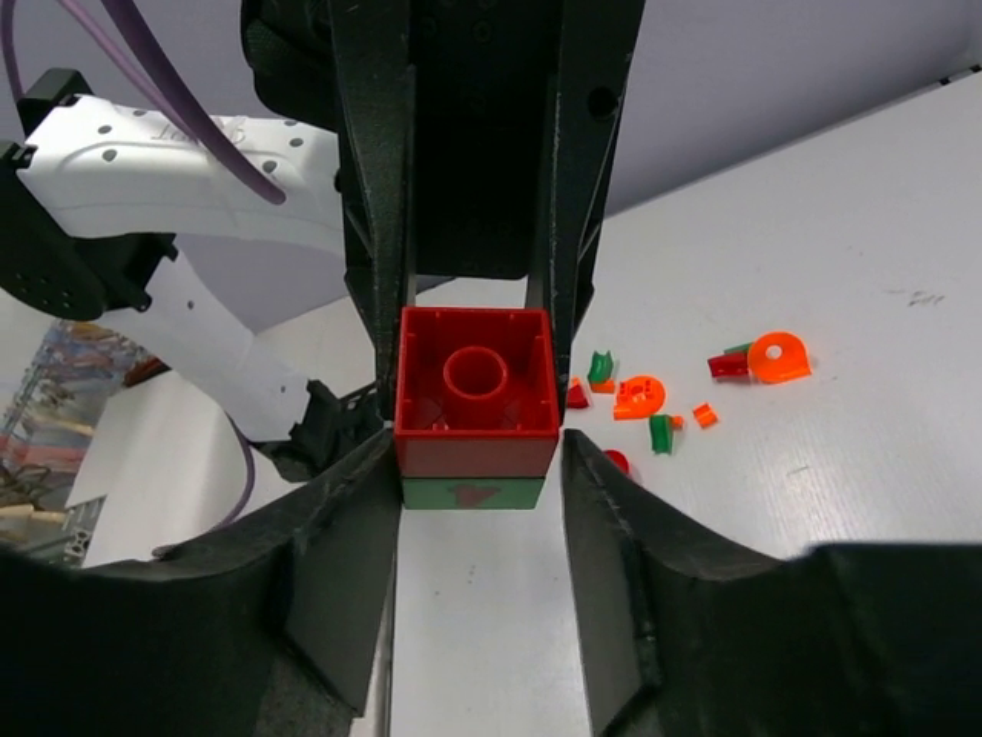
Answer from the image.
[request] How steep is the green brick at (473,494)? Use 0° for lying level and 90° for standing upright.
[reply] 29°
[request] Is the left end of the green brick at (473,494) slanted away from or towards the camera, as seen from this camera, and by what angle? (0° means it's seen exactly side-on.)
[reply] 0°
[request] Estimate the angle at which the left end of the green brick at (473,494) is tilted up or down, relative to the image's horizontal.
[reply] 0°
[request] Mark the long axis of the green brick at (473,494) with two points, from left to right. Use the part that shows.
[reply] (402,494) and (544,494)
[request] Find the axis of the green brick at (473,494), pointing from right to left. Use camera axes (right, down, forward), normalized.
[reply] x=-1.00, y=-0.02, z=-0.03
